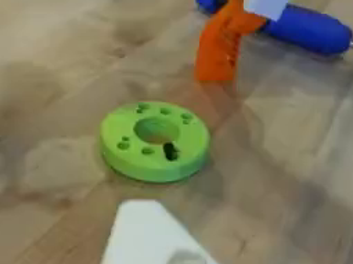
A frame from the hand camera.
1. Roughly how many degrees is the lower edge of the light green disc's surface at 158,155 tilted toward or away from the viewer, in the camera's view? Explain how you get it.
Normal (right, down, forward): x=0.10, y=-0.77, z=-0.63
Result: 48 degrees toward.
